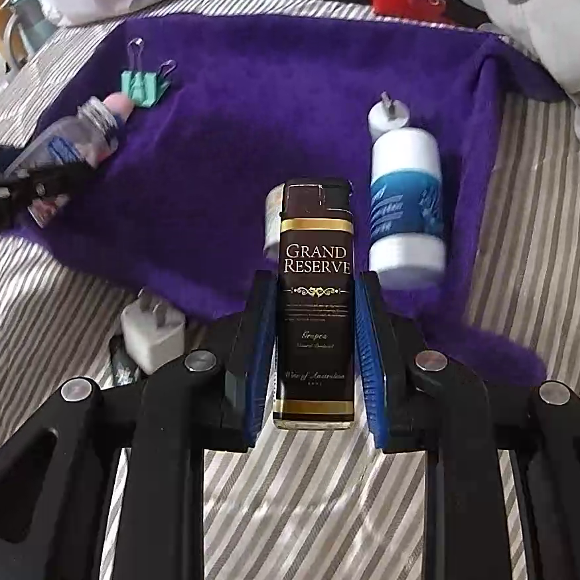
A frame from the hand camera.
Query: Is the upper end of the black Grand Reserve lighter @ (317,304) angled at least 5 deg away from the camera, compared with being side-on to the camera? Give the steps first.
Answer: Ends: upper (316,178); lower (318,428)
Axis, lower to upper (right, down, forward): x=0.02, y=-0.97, z=0.26
Result: Yes.
